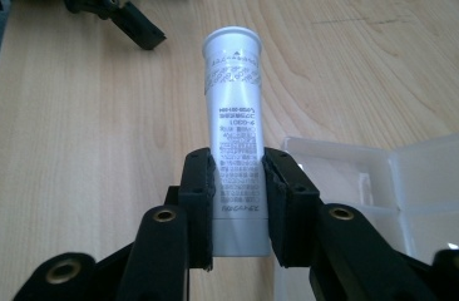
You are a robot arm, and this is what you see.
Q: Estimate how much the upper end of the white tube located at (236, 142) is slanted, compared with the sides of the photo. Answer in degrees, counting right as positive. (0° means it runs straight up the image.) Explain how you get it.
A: Ends: upper (228, 26); lower (243, 256)
Result: -4
